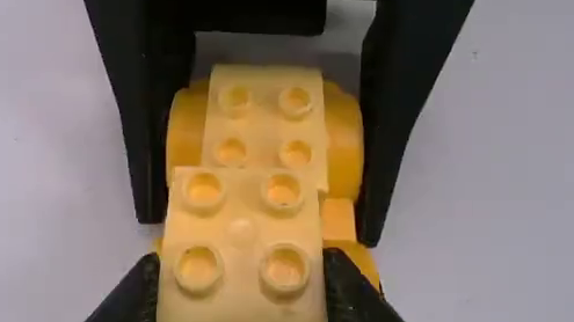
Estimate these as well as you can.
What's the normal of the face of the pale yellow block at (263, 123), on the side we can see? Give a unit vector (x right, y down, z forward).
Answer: (0.04, -0.49, -0.87)
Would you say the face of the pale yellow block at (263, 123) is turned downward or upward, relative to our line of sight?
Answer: Up.
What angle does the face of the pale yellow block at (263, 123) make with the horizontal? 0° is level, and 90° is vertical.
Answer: 2°.
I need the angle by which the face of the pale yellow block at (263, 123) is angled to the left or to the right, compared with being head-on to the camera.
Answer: 0°.
